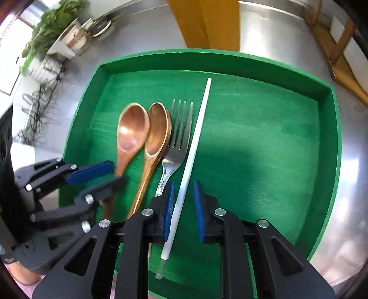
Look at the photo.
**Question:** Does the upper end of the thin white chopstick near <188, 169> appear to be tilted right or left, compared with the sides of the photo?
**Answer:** Right.

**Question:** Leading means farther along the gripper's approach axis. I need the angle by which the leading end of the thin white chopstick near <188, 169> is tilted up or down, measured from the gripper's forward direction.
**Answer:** Up by 69°.

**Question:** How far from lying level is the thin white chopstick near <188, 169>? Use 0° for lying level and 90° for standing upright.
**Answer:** 1°.

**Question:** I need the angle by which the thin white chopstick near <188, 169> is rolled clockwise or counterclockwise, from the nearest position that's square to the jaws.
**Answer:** Clockwise by 15°.

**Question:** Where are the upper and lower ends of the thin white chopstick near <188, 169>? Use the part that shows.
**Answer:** <209, 77> and <164, 259>

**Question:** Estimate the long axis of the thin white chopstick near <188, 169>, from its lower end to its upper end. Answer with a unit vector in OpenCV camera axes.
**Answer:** (0.24, -0.96, 0.12)

